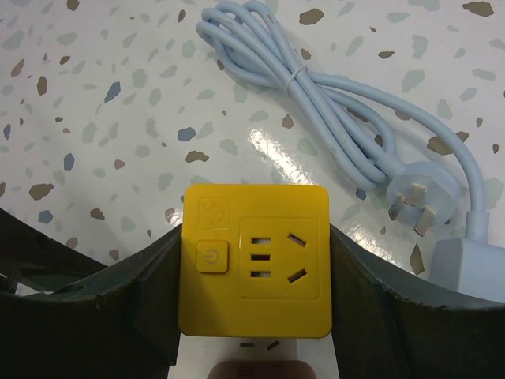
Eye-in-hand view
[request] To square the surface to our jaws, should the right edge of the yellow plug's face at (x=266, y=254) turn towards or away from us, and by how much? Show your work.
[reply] Normal (right, down, forward): [-0.03, -0.27, -0.96]
Line between the fingertips: [1.00, 0.00, -0.02]
Result: 0 degrees
